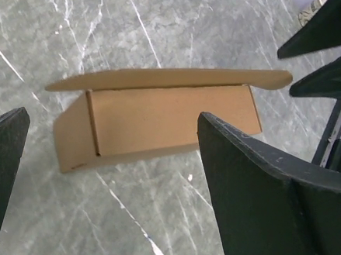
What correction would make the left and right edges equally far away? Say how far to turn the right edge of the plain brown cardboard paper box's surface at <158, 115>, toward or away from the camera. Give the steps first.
Normal (right, down, forward): [0.57, -0.24, -0.78]
Result: Turn it 34° toward the camera.
